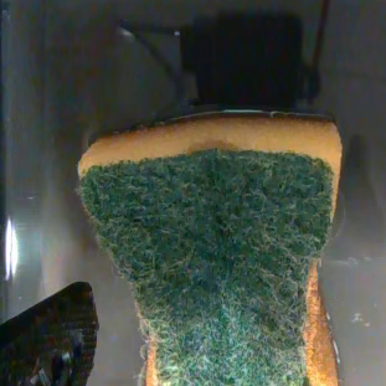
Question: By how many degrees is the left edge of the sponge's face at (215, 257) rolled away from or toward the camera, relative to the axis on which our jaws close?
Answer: 0 degrees

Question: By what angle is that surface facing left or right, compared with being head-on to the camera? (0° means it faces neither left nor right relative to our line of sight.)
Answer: 6 degrees left

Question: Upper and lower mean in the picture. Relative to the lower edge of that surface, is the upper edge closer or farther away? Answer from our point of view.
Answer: closer

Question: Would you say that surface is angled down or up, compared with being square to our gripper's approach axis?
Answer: up

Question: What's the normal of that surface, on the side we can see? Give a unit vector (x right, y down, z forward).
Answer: x=-0.15, y=0.27, z=-0.95

